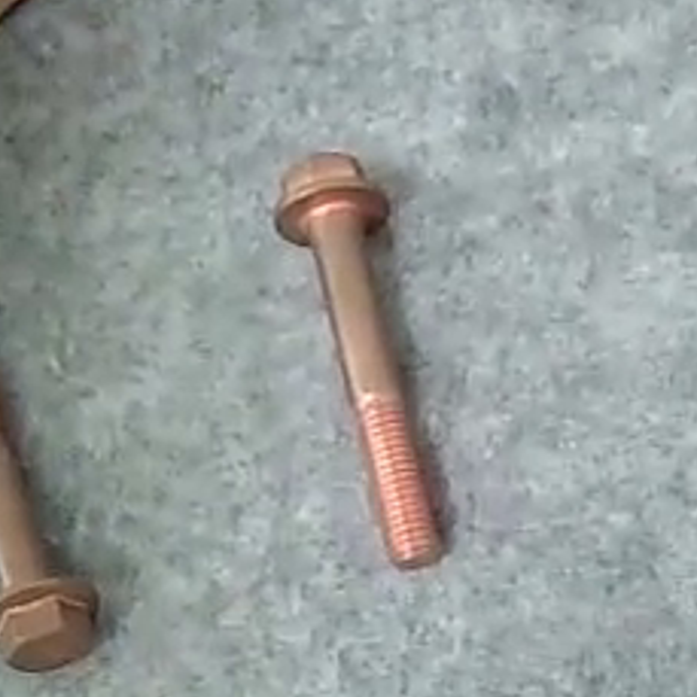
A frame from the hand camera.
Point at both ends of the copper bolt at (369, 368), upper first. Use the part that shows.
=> (316, 155) and (419, 567)
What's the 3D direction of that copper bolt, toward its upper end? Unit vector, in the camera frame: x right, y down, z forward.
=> x=-0.20, y=-0.88, z=0.42
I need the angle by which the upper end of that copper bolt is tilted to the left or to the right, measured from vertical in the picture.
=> 14° left
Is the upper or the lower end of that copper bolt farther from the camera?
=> Upper
